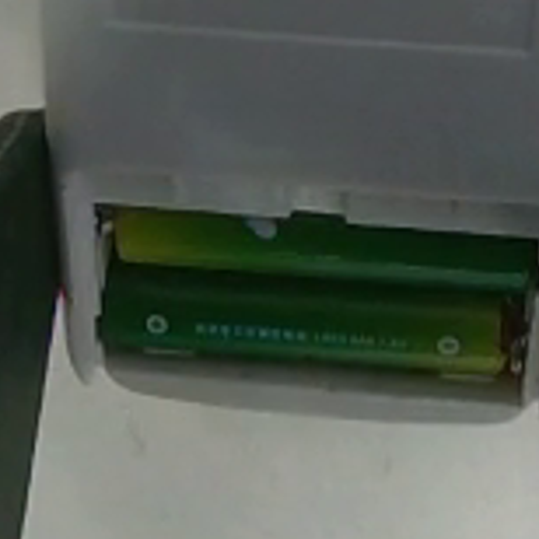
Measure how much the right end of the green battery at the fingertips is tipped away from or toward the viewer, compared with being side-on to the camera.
4 degrees toward
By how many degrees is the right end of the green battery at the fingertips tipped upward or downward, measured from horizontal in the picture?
4 degrees down
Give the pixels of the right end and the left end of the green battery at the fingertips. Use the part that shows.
x=519, y=338 and x=102, y=305
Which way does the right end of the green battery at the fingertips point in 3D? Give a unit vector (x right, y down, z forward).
[0.99, 0.08, -0.10]
